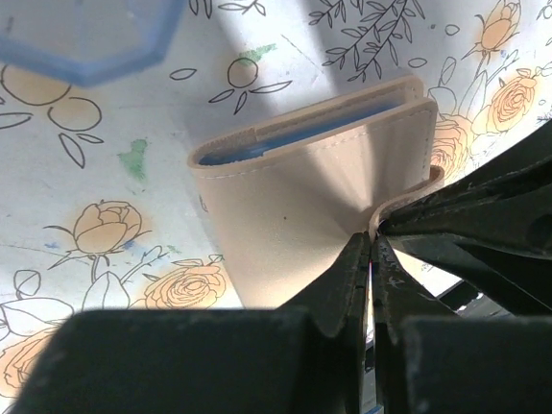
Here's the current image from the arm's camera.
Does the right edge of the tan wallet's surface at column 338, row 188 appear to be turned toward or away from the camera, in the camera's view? away
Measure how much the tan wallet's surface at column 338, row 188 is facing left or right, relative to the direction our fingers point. 33° right
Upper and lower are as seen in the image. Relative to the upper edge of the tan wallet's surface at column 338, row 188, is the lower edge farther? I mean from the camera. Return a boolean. true
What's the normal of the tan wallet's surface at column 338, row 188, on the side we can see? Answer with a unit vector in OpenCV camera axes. x=0.37, y=0.57, z=-0.73
